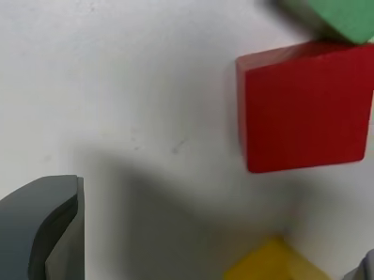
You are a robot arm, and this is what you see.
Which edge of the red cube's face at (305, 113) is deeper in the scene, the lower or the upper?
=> The lower edge
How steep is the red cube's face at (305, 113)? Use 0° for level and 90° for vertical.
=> 2 deg
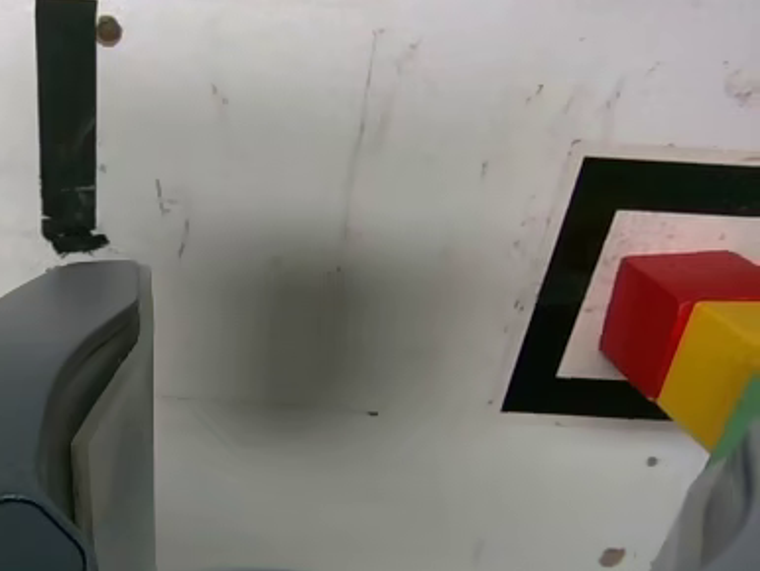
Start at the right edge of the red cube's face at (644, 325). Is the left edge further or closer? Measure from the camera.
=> Further
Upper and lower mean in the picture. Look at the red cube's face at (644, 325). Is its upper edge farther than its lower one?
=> No
